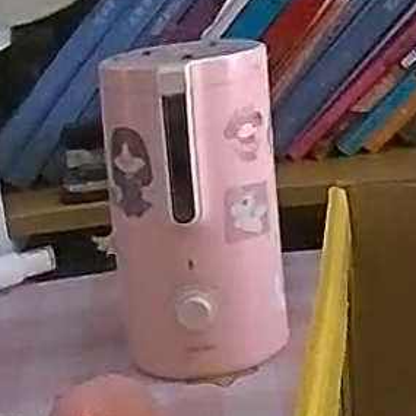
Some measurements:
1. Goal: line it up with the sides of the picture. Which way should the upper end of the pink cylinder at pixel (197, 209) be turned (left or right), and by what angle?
Turn it right by 3°
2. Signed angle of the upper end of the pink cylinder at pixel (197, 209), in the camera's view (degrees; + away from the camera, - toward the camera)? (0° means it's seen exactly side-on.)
-16
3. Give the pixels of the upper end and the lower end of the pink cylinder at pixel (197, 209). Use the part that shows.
(190, 42) and (208, 376)
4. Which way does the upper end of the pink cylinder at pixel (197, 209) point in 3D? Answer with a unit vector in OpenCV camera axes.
(-0.07, -0.96, -0.27)
